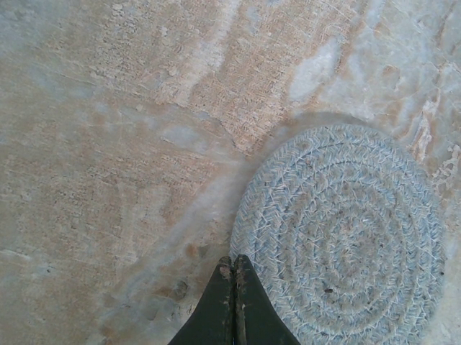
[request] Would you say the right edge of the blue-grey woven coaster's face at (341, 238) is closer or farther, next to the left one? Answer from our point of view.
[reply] Farther.
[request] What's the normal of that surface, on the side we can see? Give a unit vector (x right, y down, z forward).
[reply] [0.30, -0.08, -0.95]
